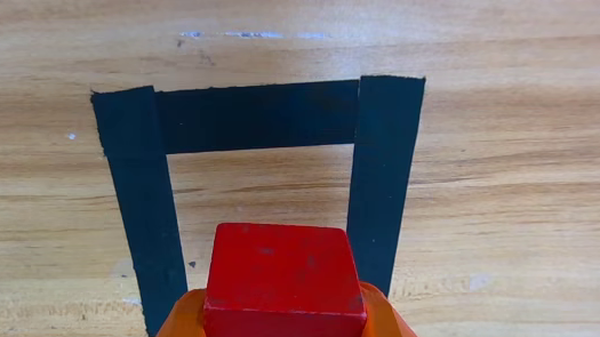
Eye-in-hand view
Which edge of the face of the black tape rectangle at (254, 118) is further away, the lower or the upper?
Lower.
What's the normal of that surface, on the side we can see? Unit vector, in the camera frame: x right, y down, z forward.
x=0.09, y=0.38, z=-0.92
